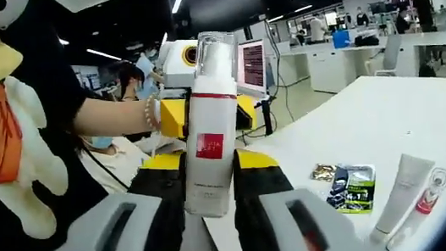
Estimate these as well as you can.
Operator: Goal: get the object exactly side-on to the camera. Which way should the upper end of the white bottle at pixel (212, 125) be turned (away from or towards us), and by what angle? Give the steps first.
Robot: Ends: upper (217, 33); lower (206, 216)
Axis, lower to upper (right, down, forward): (0.05, -1.00, -0.04)
Result: turn it 3° away from us
